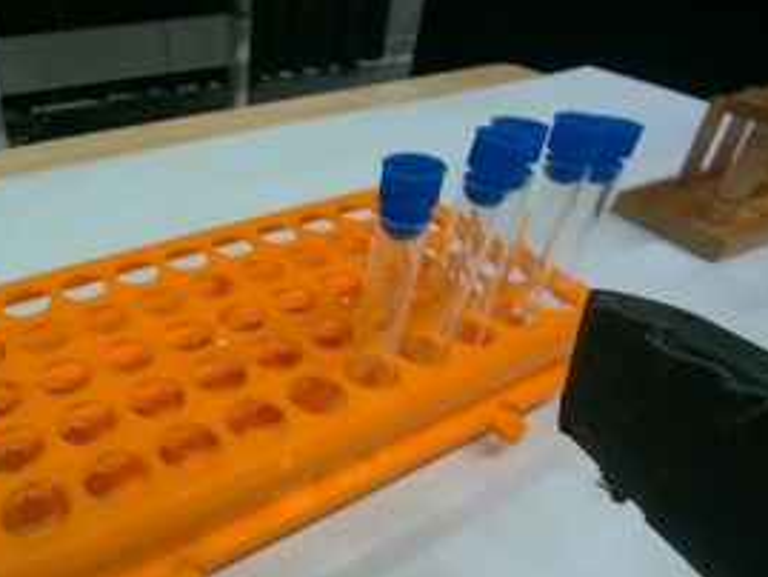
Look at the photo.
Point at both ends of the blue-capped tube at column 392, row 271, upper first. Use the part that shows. column 418, row 154 and column 366, row 386
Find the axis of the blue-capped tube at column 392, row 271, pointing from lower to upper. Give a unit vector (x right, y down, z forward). (0.16, -0.74, -0.66)
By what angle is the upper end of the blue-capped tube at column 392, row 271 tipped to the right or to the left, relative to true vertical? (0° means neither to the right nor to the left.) 0°
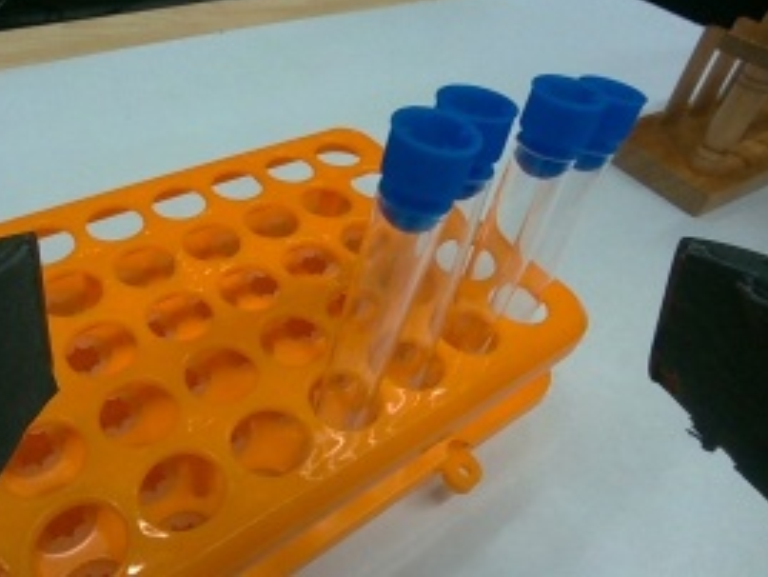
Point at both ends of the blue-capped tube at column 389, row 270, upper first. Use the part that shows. column 447, row 113 and column 331, row 426
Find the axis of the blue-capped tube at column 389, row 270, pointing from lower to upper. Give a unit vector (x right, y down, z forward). (0.26, -0.70, -0.66)
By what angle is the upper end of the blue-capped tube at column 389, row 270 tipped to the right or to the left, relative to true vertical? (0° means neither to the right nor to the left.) 3° right
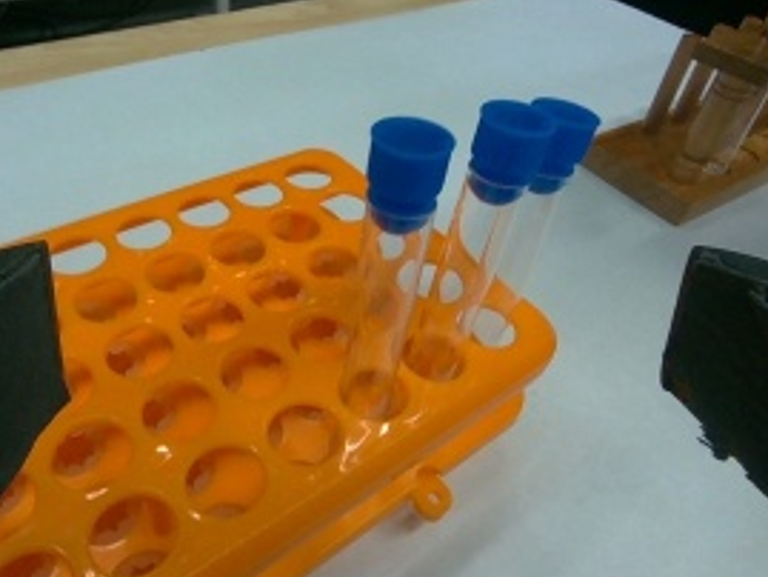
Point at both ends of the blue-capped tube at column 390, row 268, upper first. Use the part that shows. column 415, row 118 and column 365, row 418
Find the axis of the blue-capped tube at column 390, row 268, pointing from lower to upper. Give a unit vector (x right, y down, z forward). (0.12, -0.74, -0.66)
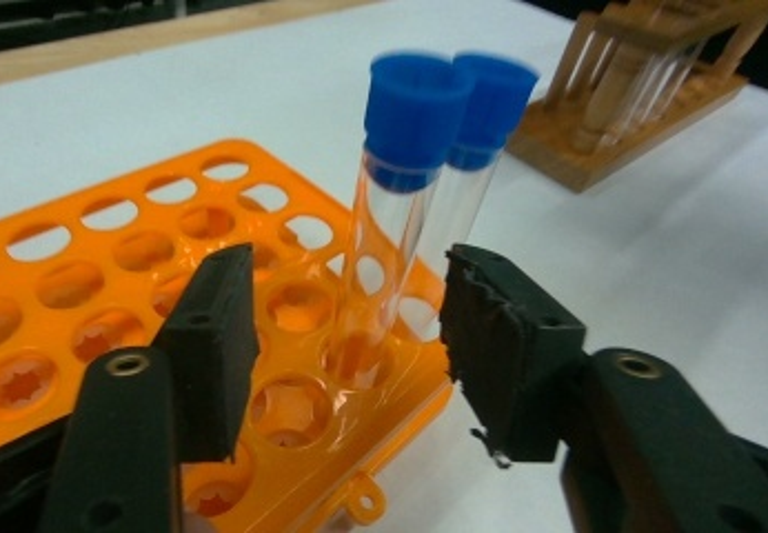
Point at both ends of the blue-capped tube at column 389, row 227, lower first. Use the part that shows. column 352, row 387 and column 428, row 55
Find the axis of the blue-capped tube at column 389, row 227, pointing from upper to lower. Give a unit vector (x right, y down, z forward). (-0.16, 0.70, 0.70)
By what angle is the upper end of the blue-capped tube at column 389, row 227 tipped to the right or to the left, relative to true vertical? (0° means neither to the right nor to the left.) 2° left
